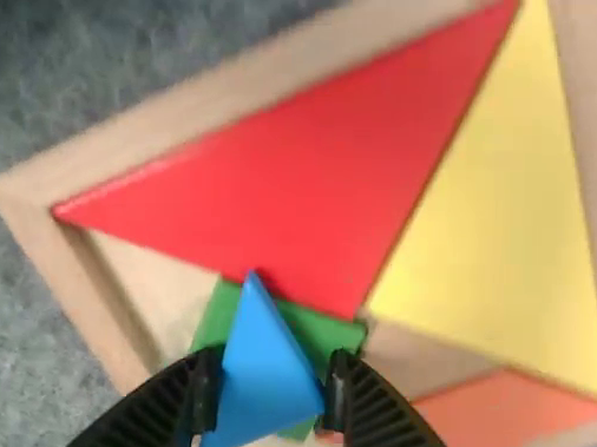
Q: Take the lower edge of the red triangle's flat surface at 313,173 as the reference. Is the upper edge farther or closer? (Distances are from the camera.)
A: closer
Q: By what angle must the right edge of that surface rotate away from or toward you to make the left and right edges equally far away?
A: turn it toward me by 9°
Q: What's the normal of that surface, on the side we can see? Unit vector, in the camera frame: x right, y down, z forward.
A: [0.12, 0.32, -0.94]
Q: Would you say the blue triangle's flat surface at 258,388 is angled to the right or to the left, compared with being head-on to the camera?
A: left
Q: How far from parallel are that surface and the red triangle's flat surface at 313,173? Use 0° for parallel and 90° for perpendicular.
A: 14°
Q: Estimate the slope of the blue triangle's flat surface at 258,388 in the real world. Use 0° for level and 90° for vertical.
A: 15°
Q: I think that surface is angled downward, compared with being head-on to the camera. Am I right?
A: yes
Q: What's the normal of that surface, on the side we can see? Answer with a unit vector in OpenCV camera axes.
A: [-0.08, 0.17, -0.98]
